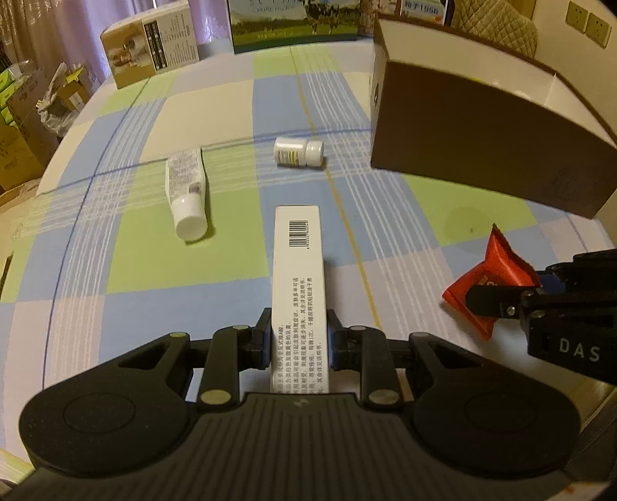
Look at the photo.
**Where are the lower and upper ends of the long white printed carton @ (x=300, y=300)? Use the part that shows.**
(x=305, y=394) and (x=295, y=205)

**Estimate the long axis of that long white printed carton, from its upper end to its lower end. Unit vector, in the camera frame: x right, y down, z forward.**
(0.06, 0.86, -0.50)

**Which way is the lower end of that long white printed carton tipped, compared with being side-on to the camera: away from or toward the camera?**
Toward.

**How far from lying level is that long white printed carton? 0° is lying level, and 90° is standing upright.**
1°.

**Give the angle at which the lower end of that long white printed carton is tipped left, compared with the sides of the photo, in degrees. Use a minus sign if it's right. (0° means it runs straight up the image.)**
-3

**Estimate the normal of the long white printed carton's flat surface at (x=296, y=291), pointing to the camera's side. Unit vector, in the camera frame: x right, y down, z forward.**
(0.03, -0.50, -0.86)

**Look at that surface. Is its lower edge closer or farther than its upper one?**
Closer.

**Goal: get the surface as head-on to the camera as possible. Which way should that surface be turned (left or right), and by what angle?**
0°.

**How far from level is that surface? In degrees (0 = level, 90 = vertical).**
2°.

